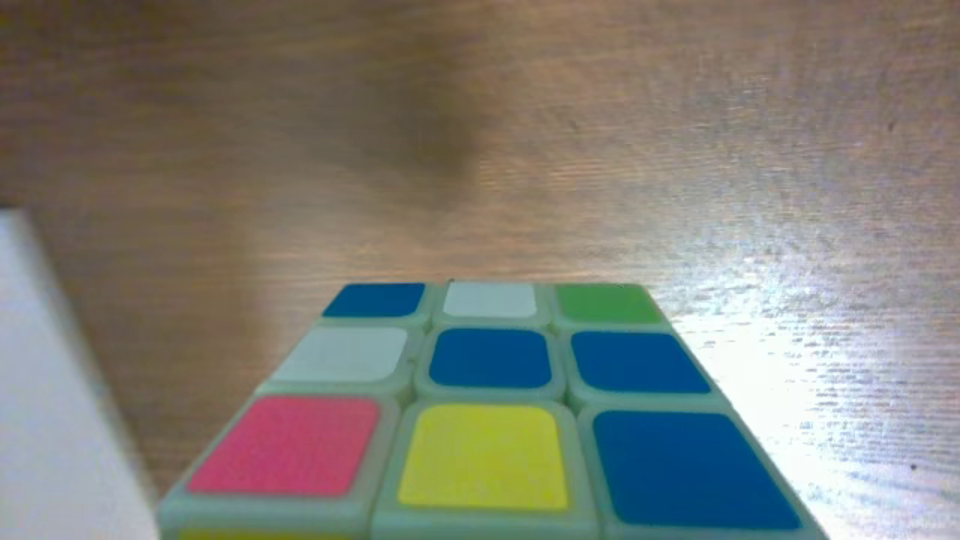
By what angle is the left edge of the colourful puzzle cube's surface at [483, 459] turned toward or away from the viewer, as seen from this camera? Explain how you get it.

Normal (right, down, forward): x=0.02, y=-0.92, z=-0.39
Result: Toward the viewer by 2°

